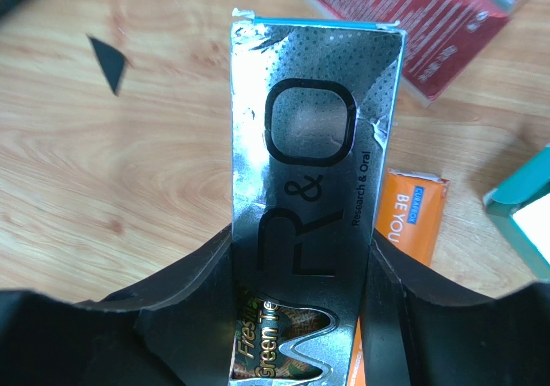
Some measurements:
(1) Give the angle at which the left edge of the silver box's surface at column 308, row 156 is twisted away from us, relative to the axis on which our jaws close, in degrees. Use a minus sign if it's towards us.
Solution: 5
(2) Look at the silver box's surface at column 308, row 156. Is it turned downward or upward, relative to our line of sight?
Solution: downward
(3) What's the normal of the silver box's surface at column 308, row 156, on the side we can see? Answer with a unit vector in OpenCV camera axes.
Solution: [-0.16, 0.33, -0.93]
